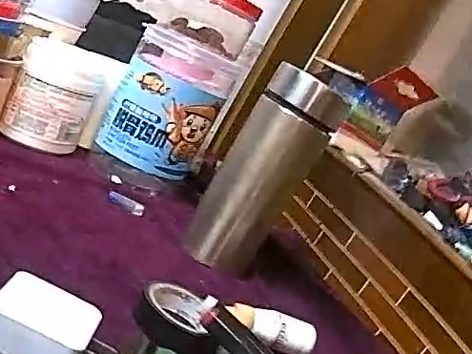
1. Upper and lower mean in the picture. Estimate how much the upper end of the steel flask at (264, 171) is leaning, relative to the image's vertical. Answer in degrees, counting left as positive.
-30
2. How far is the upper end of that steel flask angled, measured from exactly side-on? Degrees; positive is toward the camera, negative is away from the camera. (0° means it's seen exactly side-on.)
9
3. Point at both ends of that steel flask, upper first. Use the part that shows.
(318, 77) and (207, 266)
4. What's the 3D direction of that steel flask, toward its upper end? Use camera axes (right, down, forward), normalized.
(0.48, -0.85, -0.19)
